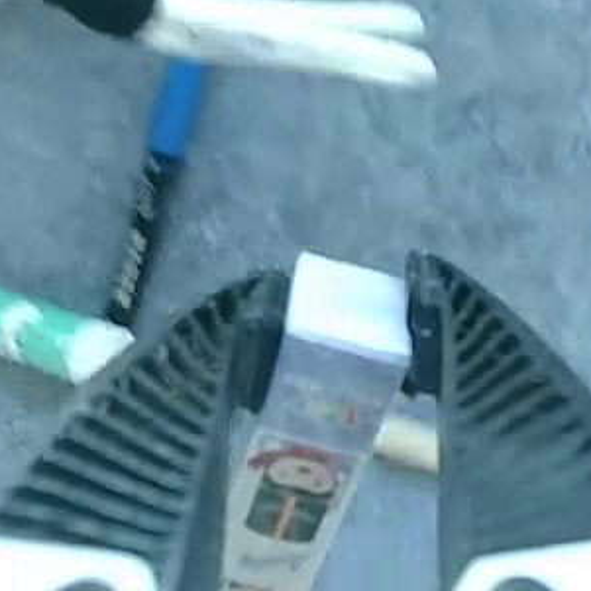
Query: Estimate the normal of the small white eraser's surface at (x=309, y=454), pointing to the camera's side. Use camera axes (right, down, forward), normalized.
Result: [-0.09, 0.69, -0.72]
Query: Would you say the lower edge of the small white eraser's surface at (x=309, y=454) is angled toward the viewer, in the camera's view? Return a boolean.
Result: False
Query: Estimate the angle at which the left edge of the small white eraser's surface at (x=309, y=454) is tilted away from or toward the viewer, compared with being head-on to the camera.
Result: 7° away
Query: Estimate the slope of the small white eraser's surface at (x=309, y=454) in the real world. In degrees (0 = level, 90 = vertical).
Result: 43°
